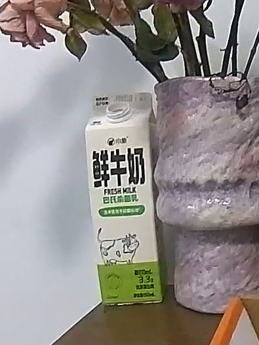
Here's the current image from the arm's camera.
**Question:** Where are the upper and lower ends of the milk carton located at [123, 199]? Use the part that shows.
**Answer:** [118, 94] and [133, 304]

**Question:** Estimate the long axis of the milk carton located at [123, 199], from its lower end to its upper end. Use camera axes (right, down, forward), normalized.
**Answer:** (-0.07, -1.00, -0.07)

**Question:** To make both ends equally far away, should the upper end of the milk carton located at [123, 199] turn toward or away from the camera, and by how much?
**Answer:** turn it away from the camera by 7°

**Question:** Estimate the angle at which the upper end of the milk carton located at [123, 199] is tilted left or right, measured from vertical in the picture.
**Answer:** left by 4°

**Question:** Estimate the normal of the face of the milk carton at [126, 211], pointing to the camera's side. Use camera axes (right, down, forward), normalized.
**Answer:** (-0.19, 0.09, -0.98)

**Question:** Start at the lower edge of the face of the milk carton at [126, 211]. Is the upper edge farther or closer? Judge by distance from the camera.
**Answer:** closer

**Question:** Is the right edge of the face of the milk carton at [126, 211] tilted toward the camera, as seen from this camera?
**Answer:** yes

